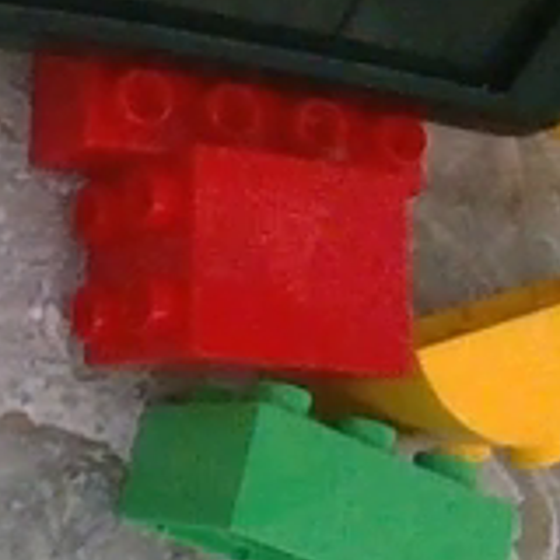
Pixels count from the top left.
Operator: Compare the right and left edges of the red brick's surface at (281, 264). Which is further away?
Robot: right
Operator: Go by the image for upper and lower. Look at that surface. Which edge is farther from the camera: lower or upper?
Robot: upper
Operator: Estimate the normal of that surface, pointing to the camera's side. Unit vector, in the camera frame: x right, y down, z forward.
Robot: (0.59, -0.11, -0.80)
